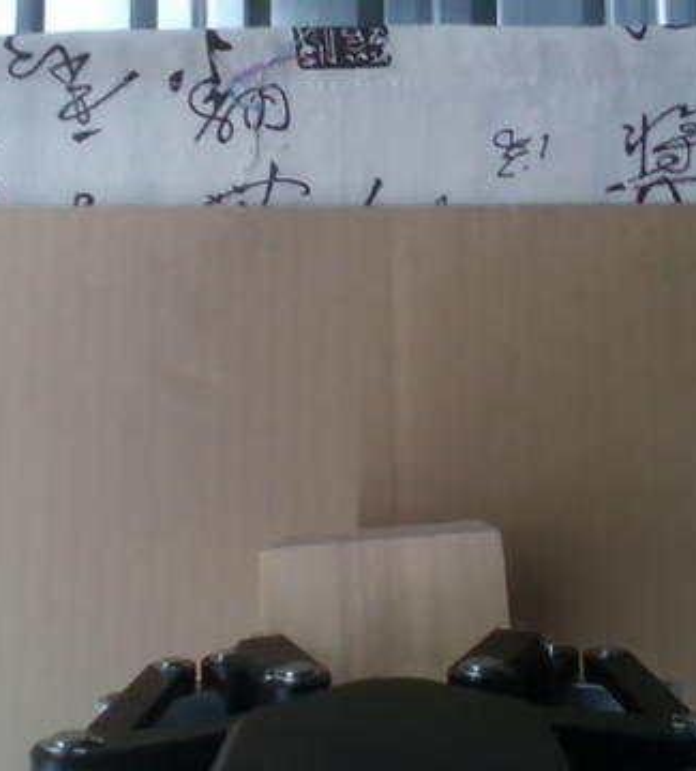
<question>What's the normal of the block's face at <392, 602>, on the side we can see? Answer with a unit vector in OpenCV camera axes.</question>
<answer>[-0.04, -0.22, -0.97]</answer>
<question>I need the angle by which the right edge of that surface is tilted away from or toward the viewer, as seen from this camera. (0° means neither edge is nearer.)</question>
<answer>0 degrees</answer>
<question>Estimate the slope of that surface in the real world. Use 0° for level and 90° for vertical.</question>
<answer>5 degrees</answer>
